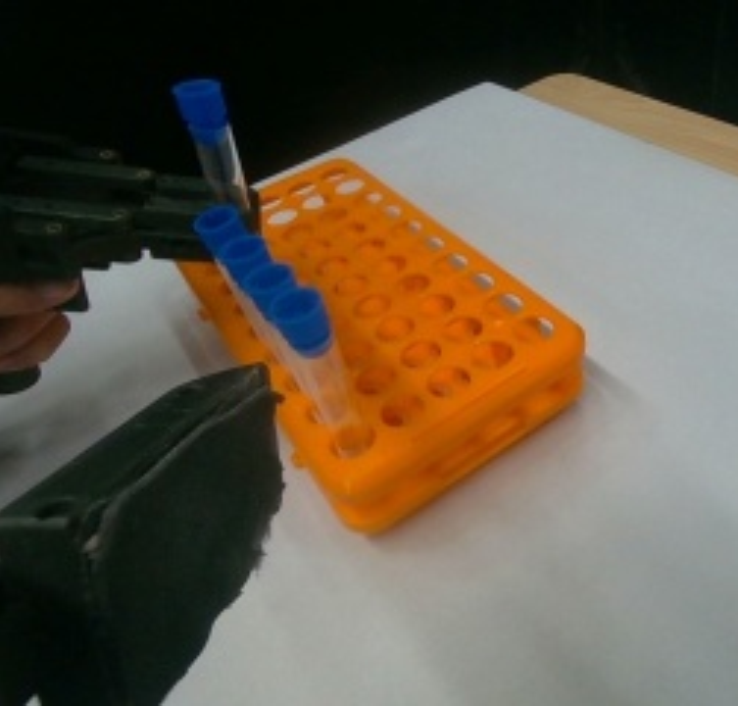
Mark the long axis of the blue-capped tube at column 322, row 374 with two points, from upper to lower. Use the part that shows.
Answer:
column 288, row 291 and column 356, row 455
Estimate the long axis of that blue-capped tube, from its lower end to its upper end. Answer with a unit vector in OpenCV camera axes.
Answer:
x=-0.21, y=-0.66, z=-0.72
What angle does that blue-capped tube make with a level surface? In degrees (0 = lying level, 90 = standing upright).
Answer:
84°
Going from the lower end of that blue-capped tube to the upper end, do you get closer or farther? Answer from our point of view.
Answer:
closer
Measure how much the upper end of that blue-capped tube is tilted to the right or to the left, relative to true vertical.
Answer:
2° right
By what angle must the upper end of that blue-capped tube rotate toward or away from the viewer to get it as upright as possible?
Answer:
turn it 6° away from the viewer
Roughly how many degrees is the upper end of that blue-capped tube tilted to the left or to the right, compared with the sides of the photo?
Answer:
23° left
